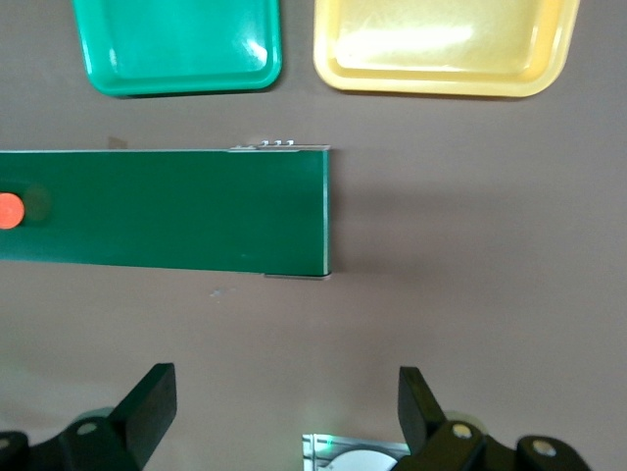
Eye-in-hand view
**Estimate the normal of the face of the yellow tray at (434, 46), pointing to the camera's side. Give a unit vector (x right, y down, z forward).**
x=-0.16, y=0.31, z=-0.94

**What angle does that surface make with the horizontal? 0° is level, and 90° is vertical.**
0 deg.

